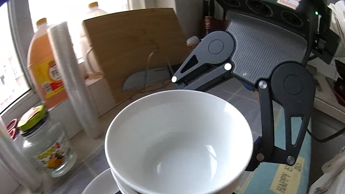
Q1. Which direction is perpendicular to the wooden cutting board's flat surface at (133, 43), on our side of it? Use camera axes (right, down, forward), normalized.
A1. [0.69, -0.09, -0.72]

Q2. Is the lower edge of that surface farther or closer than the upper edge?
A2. Closer.

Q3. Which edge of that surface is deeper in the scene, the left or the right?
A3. The right edge.

